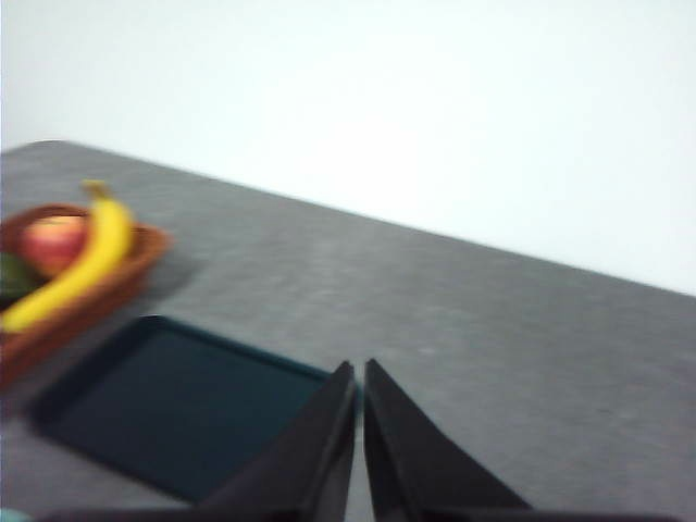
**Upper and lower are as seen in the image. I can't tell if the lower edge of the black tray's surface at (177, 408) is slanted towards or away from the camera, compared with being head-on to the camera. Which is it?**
Towards the camera.

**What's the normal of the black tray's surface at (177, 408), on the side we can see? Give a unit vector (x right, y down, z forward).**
[0.08, -0.84, -0.53]

